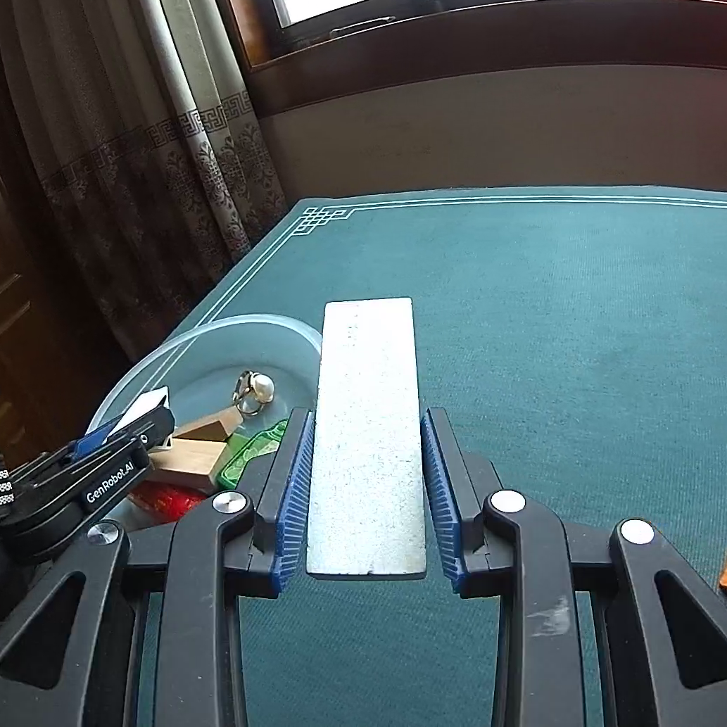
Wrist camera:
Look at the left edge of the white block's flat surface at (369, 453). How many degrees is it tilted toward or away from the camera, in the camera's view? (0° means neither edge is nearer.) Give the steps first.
Normal (right, down, forward): x=-0.12, y=-0.55, z=-0.83
Result: Away from the camera by 7 degrees
